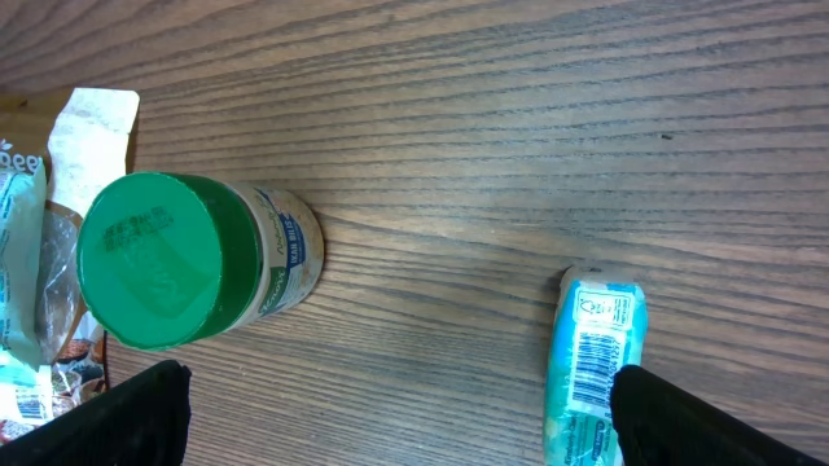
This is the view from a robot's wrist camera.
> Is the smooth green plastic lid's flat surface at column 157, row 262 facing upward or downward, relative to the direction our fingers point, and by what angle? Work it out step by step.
Normal (right, down, forward): [-0.23, 0.01, -0.97]
Fingers: [0.00, -0.42, 0.91]
Result: 24° up
